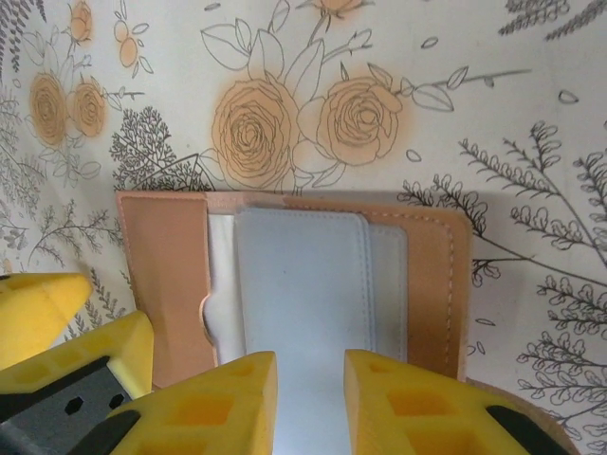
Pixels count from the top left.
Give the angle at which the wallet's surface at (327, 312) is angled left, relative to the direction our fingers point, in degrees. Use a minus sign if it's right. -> 34
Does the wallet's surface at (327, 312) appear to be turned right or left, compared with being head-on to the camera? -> Left.
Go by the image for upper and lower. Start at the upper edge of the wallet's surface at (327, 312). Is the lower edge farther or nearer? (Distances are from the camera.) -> Farther.
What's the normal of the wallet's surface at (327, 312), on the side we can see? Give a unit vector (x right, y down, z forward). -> (-0.56, 0.21, -0.80)
